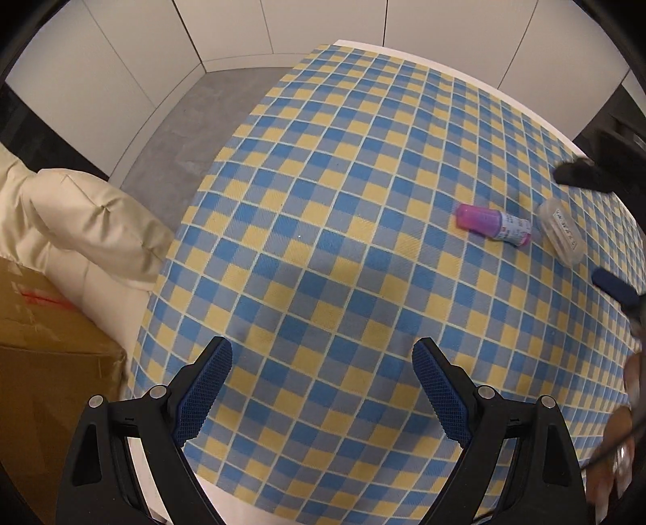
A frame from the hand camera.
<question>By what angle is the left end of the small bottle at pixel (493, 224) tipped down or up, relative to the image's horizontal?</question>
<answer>15 deg up.</answer>
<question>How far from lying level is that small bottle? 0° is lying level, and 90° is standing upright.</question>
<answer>7 deg.</answer>
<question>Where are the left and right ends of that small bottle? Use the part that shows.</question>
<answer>(455, 215) and (530, 235)</answer>
